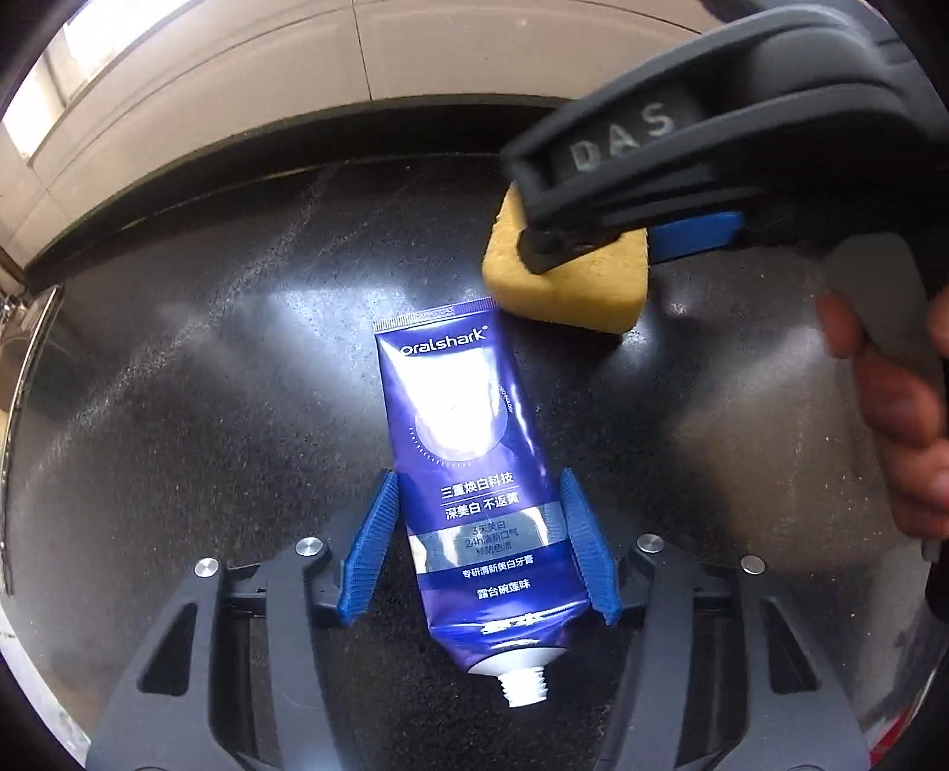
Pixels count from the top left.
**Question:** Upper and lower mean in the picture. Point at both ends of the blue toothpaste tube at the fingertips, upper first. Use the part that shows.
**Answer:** (430, 308) and (533, 702)

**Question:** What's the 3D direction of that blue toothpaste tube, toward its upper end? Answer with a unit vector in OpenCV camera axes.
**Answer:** [-0.24, -0.85, 0.47]

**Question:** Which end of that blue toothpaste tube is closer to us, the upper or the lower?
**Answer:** The lower end

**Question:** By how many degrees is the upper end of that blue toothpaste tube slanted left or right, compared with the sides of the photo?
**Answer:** 15 degrees left

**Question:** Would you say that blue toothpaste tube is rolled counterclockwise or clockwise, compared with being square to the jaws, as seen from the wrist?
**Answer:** Counterclockwise

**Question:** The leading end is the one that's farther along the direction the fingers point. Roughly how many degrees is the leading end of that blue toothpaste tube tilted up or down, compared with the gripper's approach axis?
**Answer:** 46 degrees up

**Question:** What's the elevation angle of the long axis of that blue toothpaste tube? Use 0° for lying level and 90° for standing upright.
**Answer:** 6 degrees

